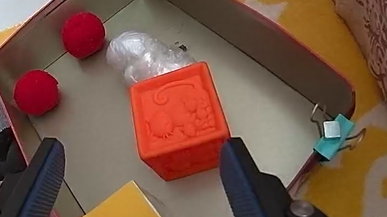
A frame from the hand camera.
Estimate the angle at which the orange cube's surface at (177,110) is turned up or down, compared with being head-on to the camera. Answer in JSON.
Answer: {"direction": "up", "degrees": 25}
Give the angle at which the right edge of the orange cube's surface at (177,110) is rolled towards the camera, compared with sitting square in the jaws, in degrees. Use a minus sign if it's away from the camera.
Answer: 19
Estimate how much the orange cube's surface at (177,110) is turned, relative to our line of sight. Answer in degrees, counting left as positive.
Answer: 15
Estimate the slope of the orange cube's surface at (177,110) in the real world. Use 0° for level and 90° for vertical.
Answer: 3 deg
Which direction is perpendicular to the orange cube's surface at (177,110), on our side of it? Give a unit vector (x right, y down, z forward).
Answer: (-0.19, -0.42, -0.89)
